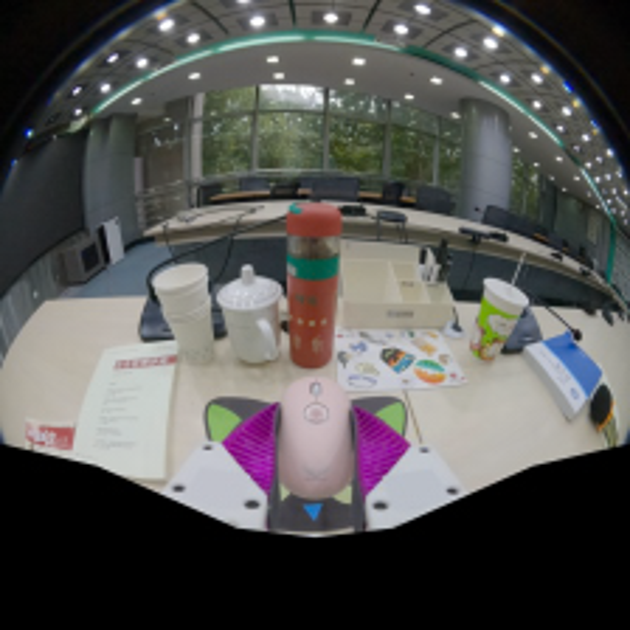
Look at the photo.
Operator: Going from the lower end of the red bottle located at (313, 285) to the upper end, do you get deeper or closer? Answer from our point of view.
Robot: closer
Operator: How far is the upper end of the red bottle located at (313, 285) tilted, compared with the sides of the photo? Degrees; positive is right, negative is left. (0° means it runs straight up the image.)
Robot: 2
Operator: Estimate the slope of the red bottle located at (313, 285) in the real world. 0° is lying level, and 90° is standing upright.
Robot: 86°
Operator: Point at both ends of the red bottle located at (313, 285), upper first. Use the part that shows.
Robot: (315, 204) and (311, 367)
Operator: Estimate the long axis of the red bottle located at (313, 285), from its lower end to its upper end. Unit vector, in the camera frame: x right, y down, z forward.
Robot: (0.03, -0.88, -0.48)
